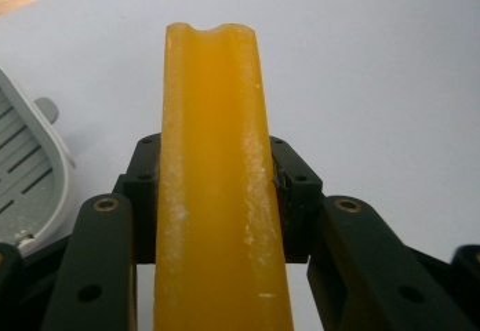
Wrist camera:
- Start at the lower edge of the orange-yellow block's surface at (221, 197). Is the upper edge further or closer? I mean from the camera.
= further
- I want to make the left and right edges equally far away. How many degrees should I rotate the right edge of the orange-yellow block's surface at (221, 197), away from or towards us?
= turn it 7 degrees towards us
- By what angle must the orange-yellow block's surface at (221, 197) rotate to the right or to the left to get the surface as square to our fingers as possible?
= turn it 1 degree left
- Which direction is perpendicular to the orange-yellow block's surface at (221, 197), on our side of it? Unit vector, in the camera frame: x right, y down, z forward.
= x=0.16, y=-0.41, z=-0.90
